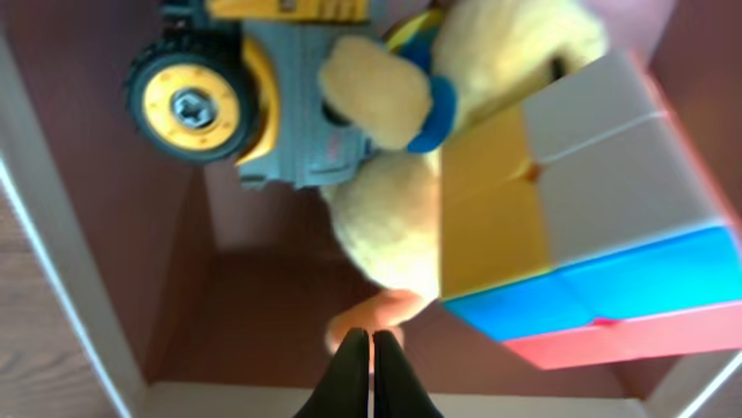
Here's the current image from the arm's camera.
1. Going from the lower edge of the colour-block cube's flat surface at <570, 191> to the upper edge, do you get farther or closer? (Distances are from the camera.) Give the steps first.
Normal (right, down, forward): (-0.69, -0.48, -0.55)
Result: farther
